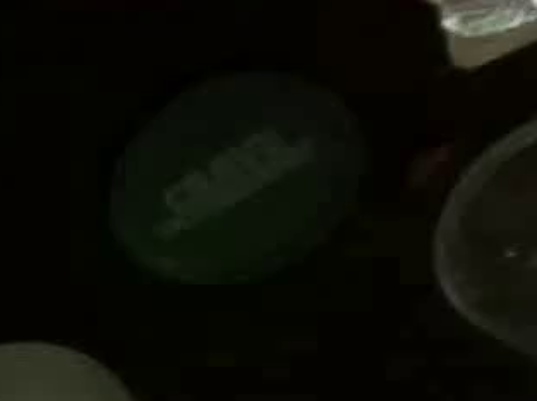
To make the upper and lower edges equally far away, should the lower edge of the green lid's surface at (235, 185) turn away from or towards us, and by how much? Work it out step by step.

Normal (right, down, forward): x=0.25, y=0.36, z=-0.90
Result: turn it 21 degrees towards us

